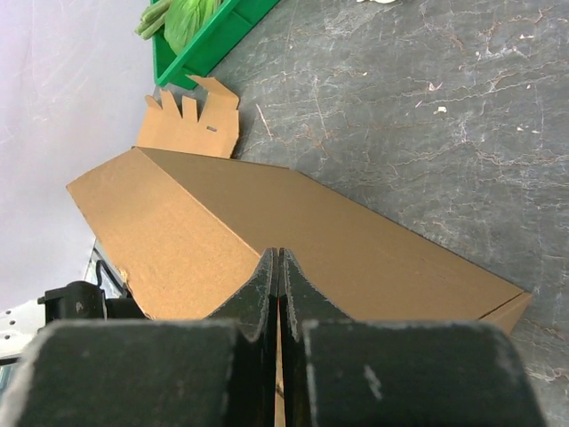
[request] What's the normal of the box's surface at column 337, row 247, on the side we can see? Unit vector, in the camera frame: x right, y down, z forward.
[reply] x=0.31, y=-0.90, z=-0.31
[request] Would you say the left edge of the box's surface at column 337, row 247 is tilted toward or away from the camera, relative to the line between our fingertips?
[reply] Toward.
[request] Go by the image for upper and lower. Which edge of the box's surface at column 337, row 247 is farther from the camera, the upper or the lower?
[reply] The upper edge.
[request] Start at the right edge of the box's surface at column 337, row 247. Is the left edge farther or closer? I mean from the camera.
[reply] Closer.
